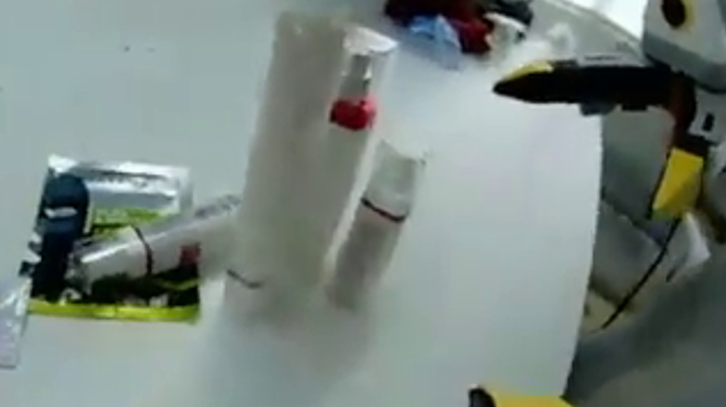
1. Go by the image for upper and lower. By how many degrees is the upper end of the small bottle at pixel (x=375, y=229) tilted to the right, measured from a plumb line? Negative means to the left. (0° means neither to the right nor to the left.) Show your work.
Ends: upper (x=405, y=151); lower (x=341, y=305)
Axis, lower to upper (right, down, forward): (0.31, -0.81, -0.51)
Up: (0.31, -0.78, -0.54)
Result: -1
